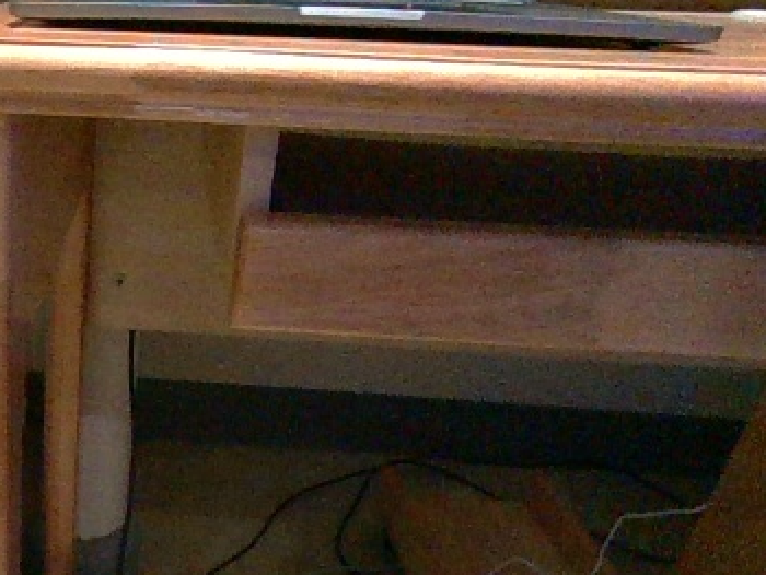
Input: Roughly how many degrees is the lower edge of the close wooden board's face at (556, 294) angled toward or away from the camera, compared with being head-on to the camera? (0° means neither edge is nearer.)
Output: 5° away from the camera
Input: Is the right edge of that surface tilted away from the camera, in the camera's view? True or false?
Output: True
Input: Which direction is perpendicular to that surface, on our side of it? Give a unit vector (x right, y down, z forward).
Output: [0.20, 0.06, -0.98]
